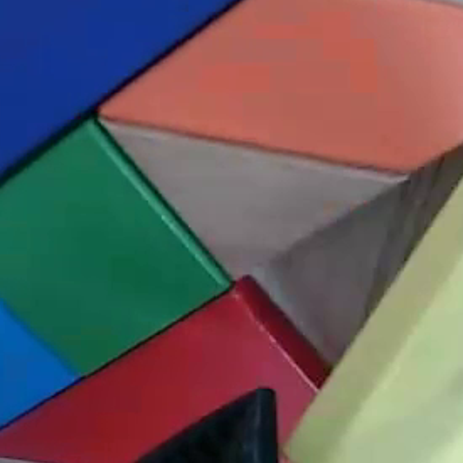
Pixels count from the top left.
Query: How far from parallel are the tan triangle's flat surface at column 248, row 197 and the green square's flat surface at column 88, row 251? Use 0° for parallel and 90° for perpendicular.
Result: 3°
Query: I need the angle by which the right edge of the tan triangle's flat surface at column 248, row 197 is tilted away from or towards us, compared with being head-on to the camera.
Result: towards by 7°
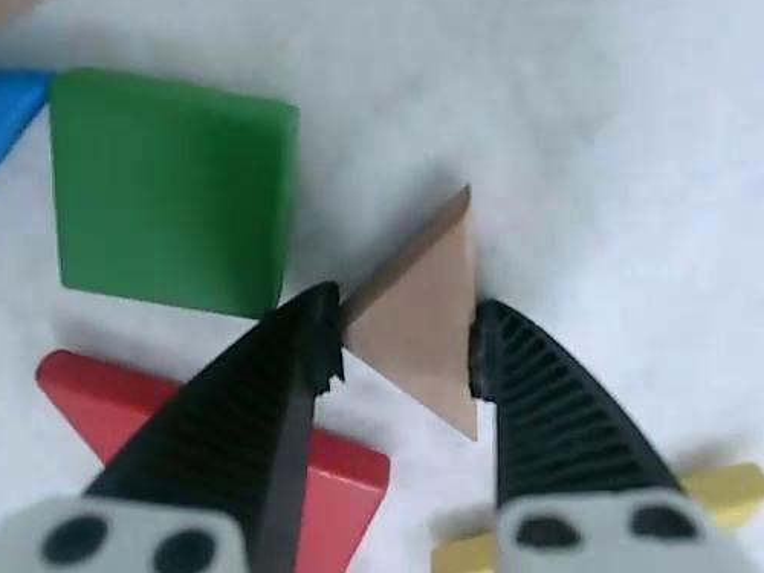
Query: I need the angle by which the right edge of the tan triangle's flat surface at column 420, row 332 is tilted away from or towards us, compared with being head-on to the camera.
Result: towards by 5°
